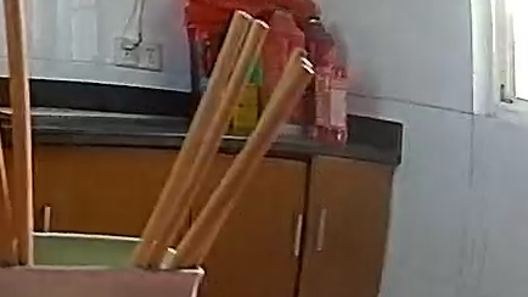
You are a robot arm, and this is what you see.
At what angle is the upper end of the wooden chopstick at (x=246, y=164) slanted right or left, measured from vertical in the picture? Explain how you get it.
Ends: upper (x=307, y=58); lower (x=180, y=268)
Result: right by 31 degrees
